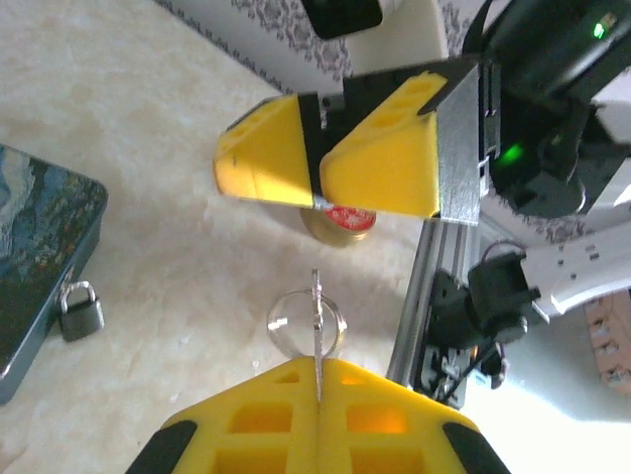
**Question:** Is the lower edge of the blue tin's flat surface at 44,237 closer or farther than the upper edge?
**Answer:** closer

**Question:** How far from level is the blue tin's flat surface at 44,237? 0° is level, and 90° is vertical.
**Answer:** 0°

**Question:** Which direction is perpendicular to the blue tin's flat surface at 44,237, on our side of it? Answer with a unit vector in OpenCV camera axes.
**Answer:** x=0.47, y=-0.52, z=-0.71

